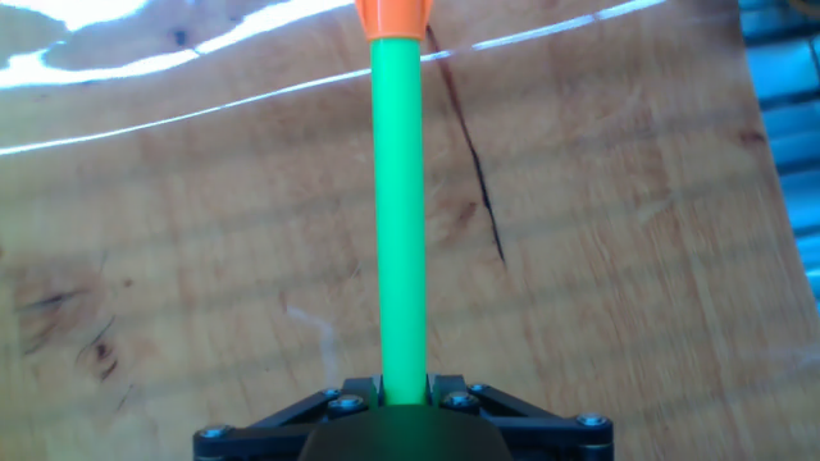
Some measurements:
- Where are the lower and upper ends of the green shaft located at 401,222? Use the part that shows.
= 407,404 and 394,38
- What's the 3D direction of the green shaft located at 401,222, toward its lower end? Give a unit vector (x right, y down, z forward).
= [0.03, 1.00, 0.09]
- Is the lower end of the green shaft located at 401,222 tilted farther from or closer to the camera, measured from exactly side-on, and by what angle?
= 5 degrees farther
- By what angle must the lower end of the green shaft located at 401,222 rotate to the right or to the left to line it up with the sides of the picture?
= Turn it 2 degrees left
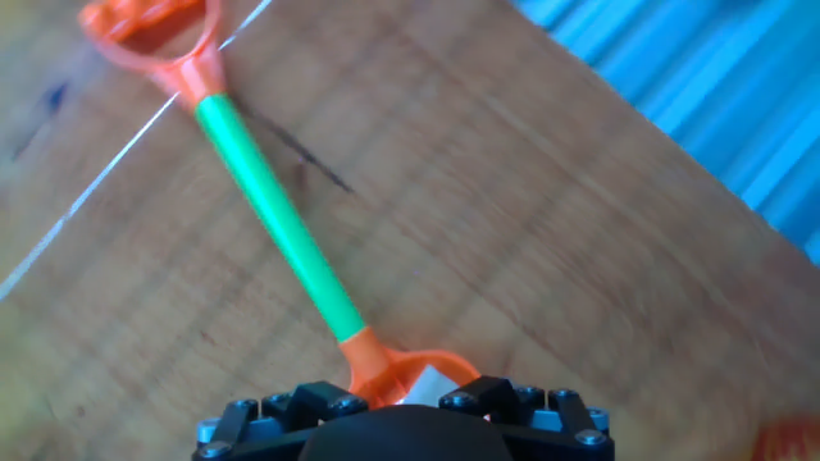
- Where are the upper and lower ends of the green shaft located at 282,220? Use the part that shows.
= 205,98 and 353,335
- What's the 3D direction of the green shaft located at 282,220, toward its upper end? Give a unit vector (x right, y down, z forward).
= [-0.53, -0.85, 0.03]
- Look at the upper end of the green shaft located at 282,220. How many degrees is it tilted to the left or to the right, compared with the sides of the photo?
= 32 degrees left
